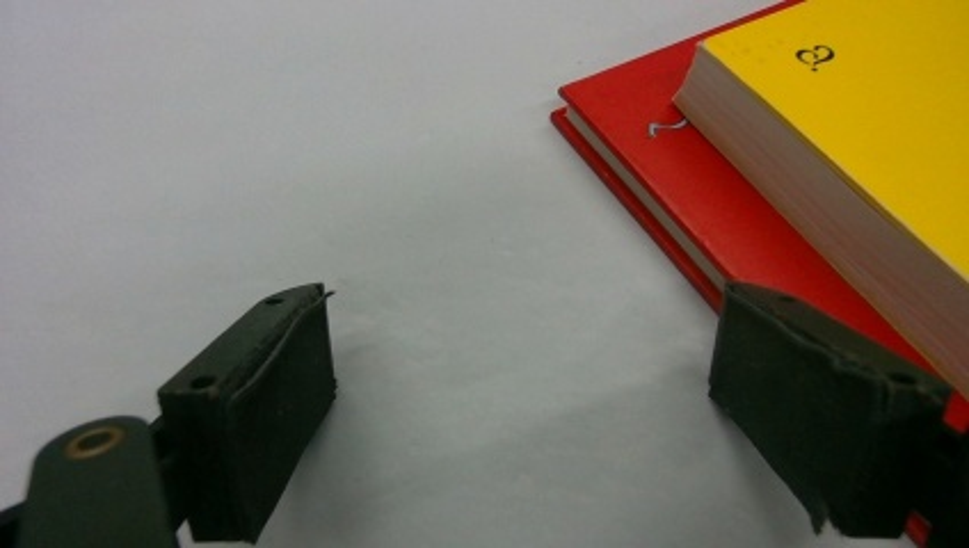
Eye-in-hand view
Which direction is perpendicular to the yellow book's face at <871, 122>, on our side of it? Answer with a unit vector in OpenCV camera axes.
[0.01, -0.47, -0.88]

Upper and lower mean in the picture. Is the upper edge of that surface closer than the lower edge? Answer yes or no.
No.

